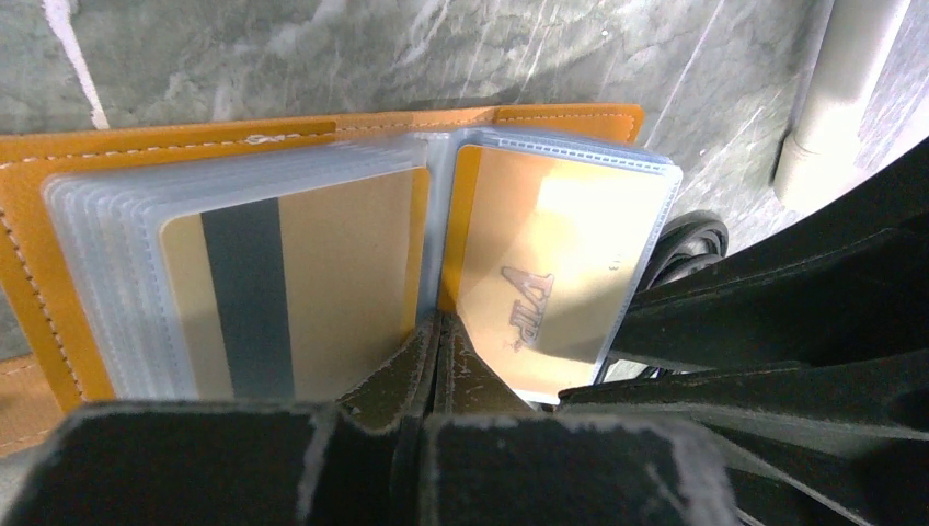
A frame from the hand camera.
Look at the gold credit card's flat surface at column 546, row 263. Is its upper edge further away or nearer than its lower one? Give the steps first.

Normal (right, down, forward): [-0.11, 0.55, -0.83]
Result: nearer

